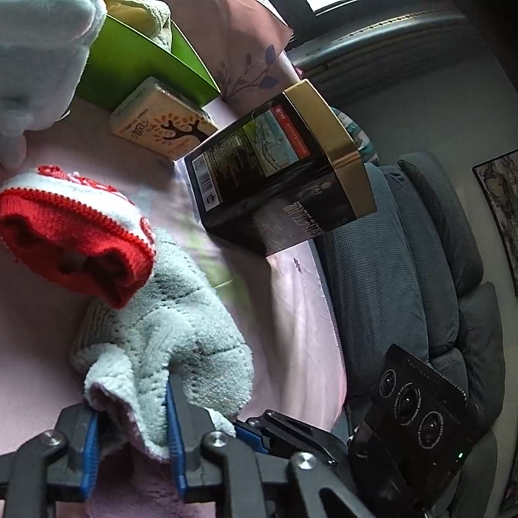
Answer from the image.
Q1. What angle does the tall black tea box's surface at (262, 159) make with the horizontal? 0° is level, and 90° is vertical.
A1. 89 degrees

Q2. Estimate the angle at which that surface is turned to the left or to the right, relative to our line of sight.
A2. Left by 30 degrees

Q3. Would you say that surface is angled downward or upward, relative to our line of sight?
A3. Up

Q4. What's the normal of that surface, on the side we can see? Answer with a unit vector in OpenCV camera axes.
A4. x=-0.45, y=-0.18, z=-0.88

